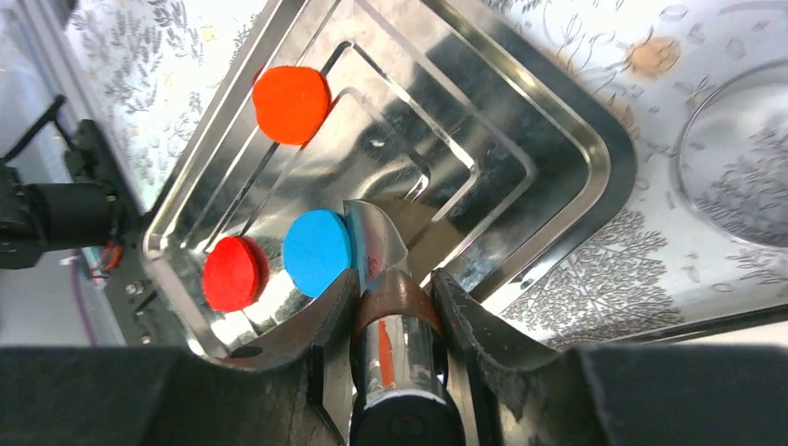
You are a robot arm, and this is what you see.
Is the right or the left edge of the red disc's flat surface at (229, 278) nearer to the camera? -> Right.
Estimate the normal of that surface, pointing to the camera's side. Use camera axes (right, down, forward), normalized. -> (-0.48, 0.02, -0.88)
